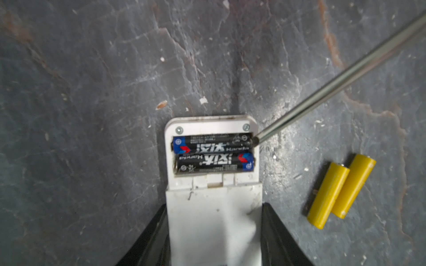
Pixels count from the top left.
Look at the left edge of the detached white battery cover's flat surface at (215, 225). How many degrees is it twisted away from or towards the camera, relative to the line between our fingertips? 5° towards
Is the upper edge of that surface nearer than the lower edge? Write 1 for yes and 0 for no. 1
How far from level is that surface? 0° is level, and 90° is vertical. 2°
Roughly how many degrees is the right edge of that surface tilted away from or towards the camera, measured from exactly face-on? 6° away
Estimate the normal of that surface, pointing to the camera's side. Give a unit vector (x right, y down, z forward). (0.07, 0.13, -0.99)
